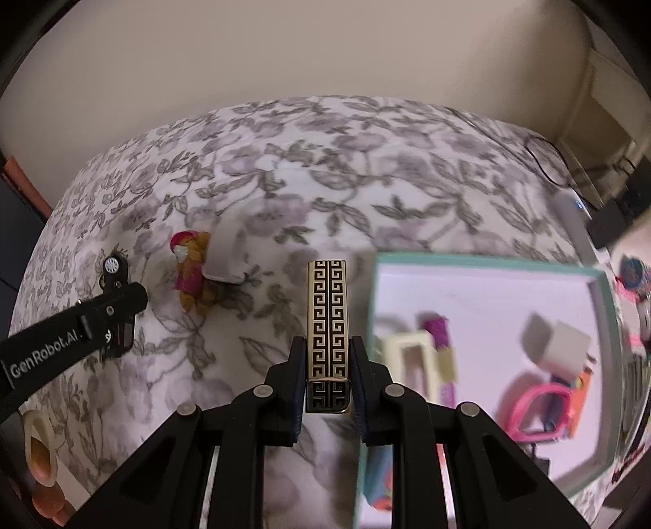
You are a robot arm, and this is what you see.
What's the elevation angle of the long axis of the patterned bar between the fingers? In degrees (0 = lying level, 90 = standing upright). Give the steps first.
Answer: Ends: upper [327, 260]; lower [328, 412]
Axis, lower to upper (right, down, forward): x=0.00, y=-0.88, z=0.47
Up: x=-0.09, y=-0.47, z=-0.88
Result: 0 degrees
